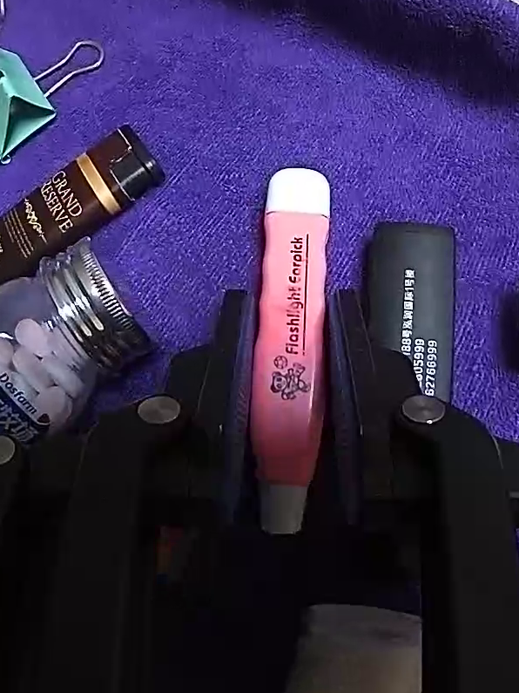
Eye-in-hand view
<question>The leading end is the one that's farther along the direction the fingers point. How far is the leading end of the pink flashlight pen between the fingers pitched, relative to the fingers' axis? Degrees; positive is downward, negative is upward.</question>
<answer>-43</answer>
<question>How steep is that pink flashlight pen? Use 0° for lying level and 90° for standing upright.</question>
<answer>1 degree</answer>
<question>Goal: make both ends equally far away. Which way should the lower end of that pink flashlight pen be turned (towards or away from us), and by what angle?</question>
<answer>turn it away from us by 14 degrees</answer>
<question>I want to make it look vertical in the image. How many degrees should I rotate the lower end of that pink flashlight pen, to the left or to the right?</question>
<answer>turn it right by 3 degrees</answer>
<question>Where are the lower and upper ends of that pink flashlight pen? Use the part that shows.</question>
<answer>(280, 534) and (297, 168)</answer>
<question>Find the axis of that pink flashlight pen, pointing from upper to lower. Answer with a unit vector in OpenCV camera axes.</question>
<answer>(-0.07, 0.97, -0.23)</answer>
